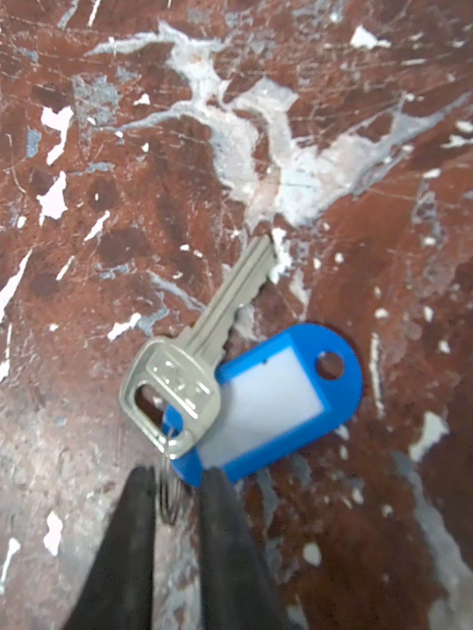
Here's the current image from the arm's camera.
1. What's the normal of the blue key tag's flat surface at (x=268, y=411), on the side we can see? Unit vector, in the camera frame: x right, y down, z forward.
(-0.15, -0.03, -0.99)
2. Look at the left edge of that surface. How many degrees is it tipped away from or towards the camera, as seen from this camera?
5° away from the camera.
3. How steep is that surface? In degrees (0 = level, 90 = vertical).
1°.
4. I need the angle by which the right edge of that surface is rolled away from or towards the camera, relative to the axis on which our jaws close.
17° towards the camera.
